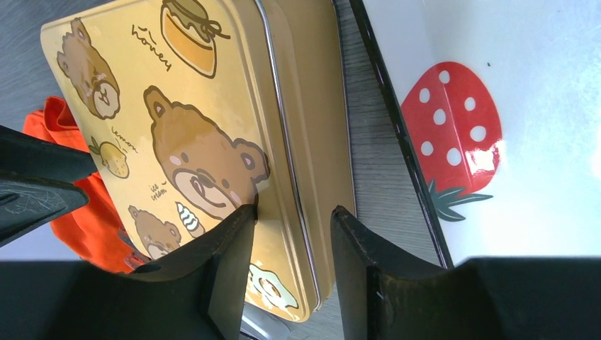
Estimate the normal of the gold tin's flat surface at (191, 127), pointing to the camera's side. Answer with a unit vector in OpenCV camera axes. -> [-0.52, 0.46, -0.72]
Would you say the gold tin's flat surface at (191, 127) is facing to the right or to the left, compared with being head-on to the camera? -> left
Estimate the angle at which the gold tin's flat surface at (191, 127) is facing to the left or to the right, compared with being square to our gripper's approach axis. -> 33 deg left
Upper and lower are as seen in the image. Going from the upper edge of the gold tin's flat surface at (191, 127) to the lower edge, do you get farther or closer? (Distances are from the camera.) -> farther
